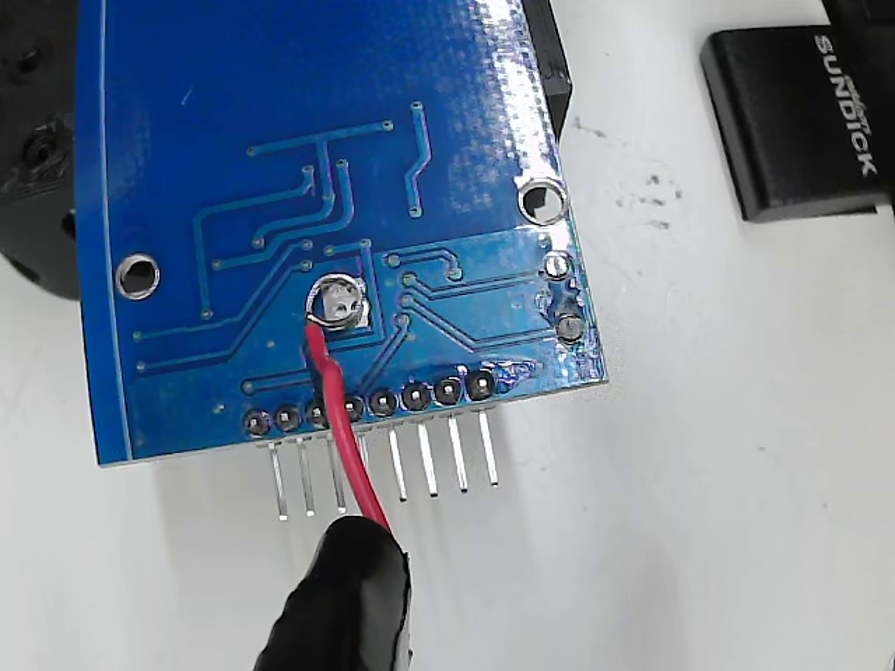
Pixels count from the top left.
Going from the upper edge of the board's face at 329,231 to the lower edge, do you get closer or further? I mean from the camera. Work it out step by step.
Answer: Normal (right, down, forward): [0.00, -0.23, -0.97]
Result: Closer.
